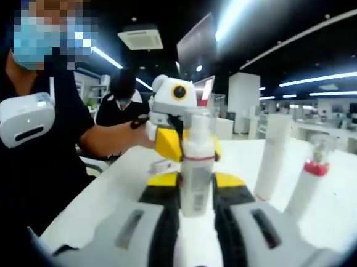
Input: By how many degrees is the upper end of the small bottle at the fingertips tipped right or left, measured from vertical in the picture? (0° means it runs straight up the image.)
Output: right by 4 degrees
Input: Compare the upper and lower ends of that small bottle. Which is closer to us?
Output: the upper end
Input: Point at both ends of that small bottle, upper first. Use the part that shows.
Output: 200,108 and 192,217
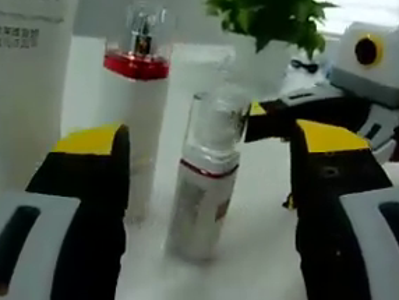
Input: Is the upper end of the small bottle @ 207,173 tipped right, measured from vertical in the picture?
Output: yes
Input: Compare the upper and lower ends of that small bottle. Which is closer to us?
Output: the upper end
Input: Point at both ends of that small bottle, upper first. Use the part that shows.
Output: 224,83 and 189,259
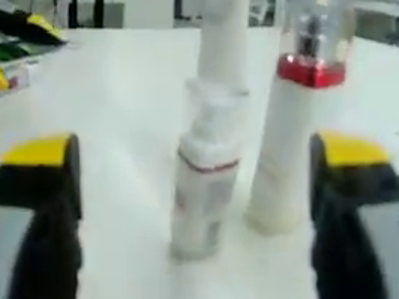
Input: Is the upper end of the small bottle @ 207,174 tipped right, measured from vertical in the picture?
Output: yes
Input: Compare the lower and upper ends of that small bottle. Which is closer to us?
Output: the upper end
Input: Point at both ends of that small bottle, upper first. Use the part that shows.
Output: 225,87 and 186,260
